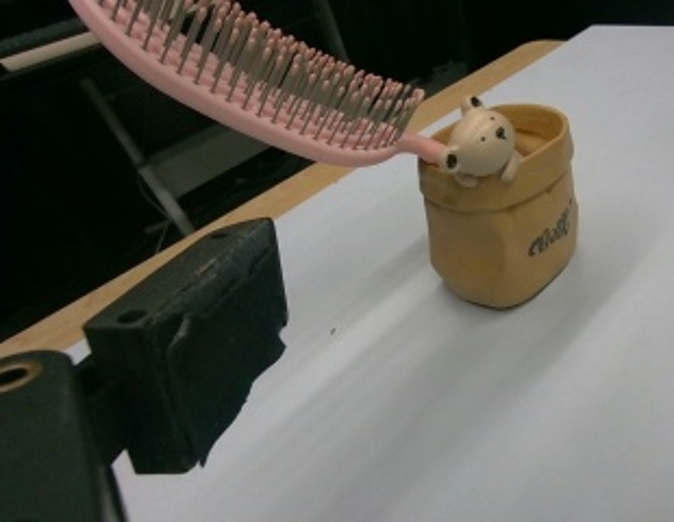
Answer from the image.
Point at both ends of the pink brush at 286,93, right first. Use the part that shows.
447,145 and 67,23
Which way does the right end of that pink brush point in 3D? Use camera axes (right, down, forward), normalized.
(0.91, 0.11, 0.40)
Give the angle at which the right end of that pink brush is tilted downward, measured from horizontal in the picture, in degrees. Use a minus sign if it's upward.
18
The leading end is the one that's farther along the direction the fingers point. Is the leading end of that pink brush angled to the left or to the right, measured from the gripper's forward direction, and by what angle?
54 degrees to the right
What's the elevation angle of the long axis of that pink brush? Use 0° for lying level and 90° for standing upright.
39 degrees
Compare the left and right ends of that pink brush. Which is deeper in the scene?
the right end
